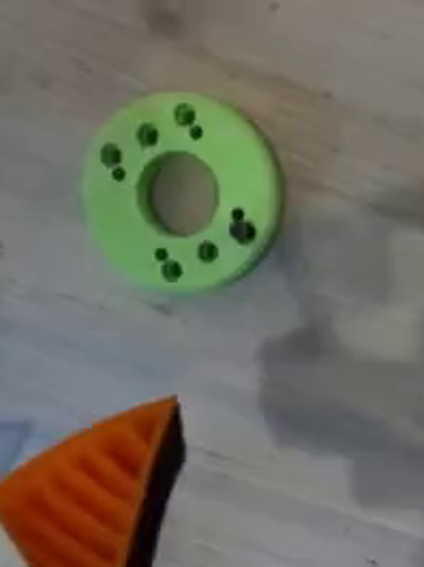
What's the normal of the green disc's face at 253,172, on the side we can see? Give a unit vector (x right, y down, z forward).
[-0.19, 0.14, -0.97]
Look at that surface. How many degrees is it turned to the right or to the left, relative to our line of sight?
8 degrees left
